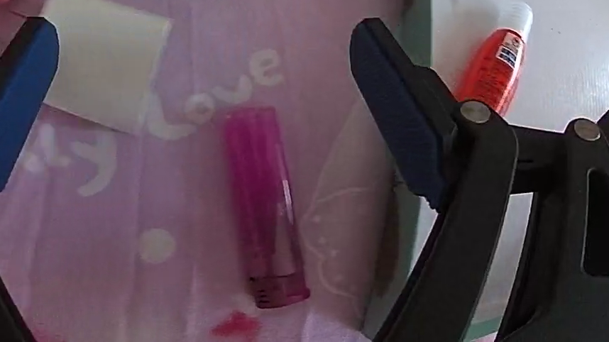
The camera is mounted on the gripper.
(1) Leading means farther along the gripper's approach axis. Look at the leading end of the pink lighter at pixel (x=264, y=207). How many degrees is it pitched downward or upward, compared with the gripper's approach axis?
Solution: upward by 44 degrees
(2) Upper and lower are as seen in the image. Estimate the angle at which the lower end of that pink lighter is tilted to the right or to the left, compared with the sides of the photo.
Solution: to the right by 10 degrees
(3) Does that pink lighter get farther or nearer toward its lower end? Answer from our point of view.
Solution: farther
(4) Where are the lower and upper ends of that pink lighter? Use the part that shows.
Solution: (x=281, y=307) and (x=247, y=105)
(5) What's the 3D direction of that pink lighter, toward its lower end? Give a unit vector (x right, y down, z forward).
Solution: x=0.19, y=0.98, z=0.11
